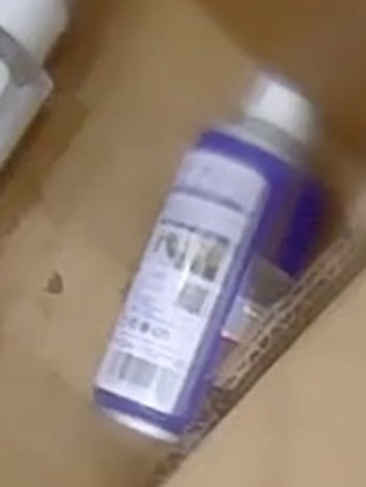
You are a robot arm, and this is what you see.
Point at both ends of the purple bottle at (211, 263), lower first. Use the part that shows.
(122, 426) and (303, 96)

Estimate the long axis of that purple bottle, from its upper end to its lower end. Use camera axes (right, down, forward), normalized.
[-0.48, 0.85, -0.21]

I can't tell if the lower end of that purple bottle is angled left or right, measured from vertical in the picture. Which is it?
Left

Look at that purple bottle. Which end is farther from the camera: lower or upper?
Upper

